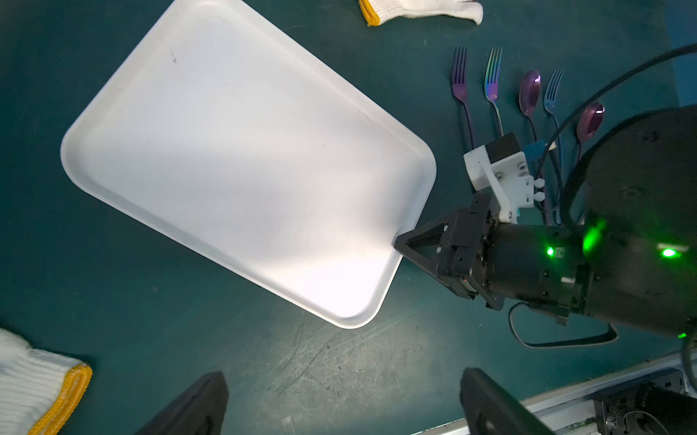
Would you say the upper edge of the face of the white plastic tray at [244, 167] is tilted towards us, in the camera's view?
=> no
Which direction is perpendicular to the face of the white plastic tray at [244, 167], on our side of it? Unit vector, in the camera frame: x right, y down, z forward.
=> (0.29, -0.12, -0.95)
